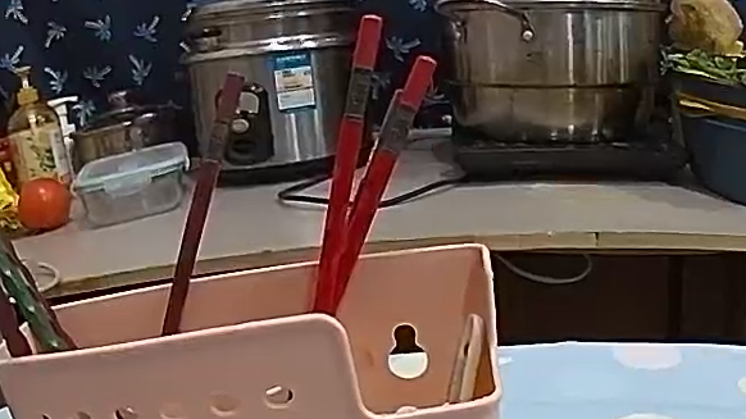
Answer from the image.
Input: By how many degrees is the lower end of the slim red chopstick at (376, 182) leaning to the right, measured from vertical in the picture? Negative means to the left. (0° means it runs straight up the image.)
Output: -21
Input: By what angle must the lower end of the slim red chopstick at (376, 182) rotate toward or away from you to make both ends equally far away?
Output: Turn it 3° away from me.
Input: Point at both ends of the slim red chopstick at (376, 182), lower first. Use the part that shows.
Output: (329, 311) and (425, 55)
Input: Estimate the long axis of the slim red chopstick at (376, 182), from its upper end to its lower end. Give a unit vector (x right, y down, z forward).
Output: x=-0.34, y=0.94, z=-0.01
